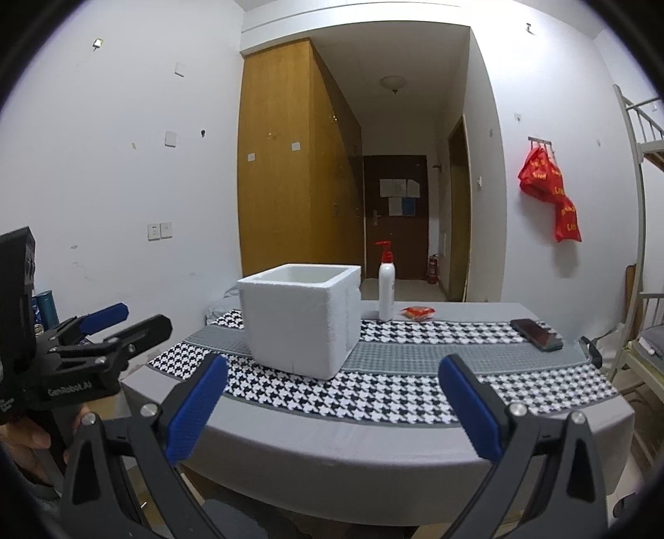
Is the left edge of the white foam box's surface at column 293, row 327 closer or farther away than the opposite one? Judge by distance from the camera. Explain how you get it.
Normal (right, down, forward): [-0.30, 0.18, -0.94]
Result: farther away
